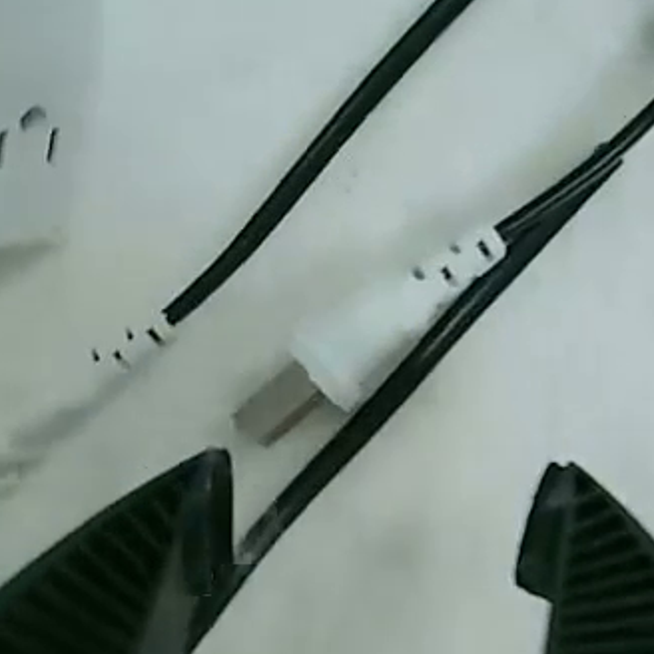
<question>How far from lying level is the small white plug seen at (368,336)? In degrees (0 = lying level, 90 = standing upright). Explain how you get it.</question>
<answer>Ends: right (498,234); left (243,434)
Axis, left to right (right, down, forward): x=0.79, y=-0.62, z=-0.01
Up: x=-0.19, y=-0.09, z=-0.98
Result: 5°.</answer>
